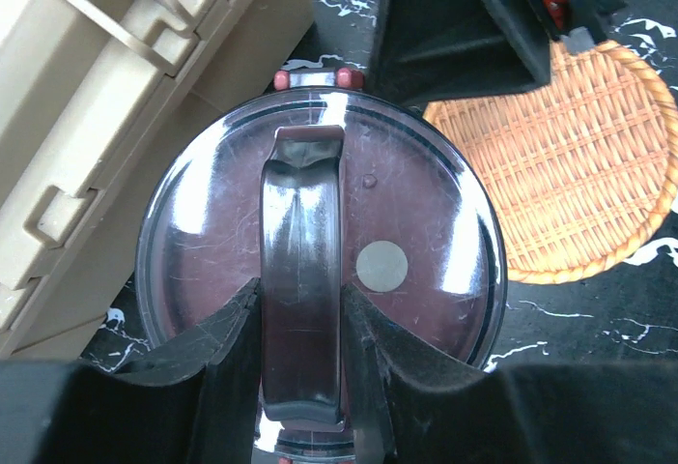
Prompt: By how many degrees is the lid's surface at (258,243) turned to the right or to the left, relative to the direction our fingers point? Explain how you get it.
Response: Normal (right, down, forward): x=0.01, y=0.08, z=-1.00
Fingers: x=-0.05, y=-0.76, z=0.65
Result: 5° left

